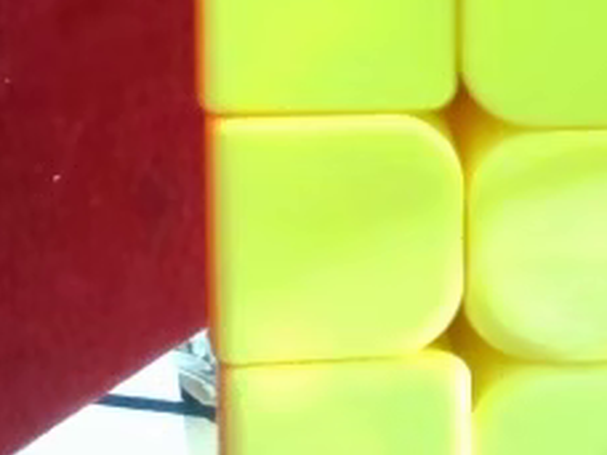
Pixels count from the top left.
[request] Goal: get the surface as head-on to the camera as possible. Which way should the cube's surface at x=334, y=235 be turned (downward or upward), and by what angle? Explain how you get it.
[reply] Normal (right, down, forward): [0.07, 0.48, -0.87]
Result: Turn it 29° upward.
